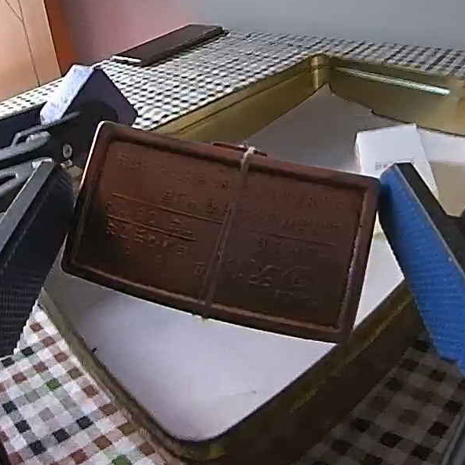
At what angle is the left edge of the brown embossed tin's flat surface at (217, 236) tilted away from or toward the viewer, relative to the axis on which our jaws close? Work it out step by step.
Normal (right, down, forward): x=-0.04, y=-0.11, z=-0.99
Line between the fingertips: x=1.00, y=0.00, z=0.02
Result: 4 degrees away from the viewer
